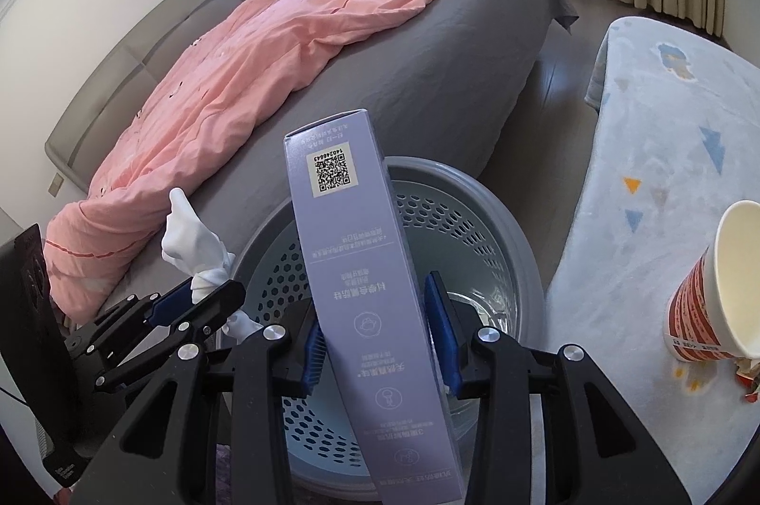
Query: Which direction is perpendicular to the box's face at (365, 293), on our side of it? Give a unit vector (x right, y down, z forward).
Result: [-0.12, -0.06, -0.99]
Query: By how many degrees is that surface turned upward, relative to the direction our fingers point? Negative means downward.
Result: 27
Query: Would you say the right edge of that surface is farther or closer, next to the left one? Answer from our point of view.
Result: Closer.
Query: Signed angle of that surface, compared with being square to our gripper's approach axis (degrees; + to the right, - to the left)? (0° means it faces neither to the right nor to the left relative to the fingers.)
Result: -8
